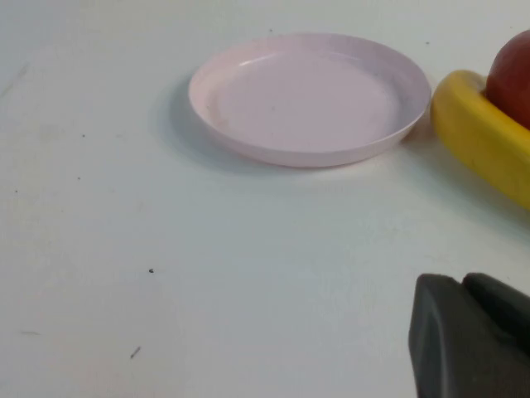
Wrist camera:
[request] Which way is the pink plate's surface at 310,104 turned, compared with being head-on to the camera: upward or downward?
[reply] up
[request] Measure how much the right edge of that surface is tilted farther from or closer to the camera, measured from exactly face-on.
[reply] closer by 1°
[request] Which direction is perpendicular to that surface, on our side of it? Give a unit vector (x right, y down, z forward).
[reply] [-0.07, -0.73, -0.68]
